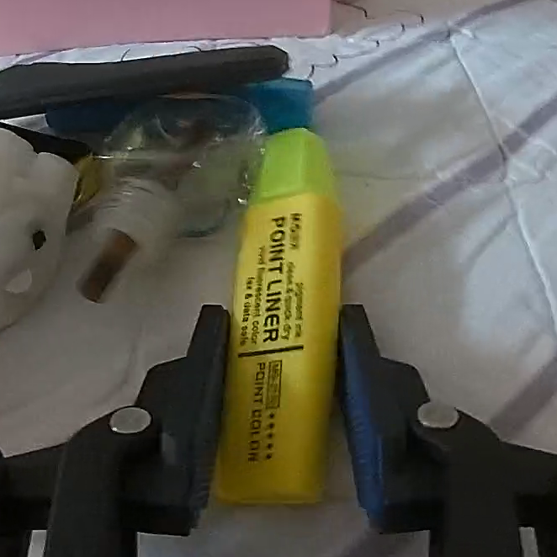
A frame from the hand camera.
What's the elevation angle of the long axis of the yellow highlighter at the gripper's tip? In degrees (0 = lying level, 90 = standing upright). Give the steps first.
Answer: Ends: lower <266, 509>; upper <300, 128>
Axis, upper to lower (right, down, forward): (-0.08, 0.86, -0.50)
Up: (-0.03, -0.59, -0.81)
Result: 6°
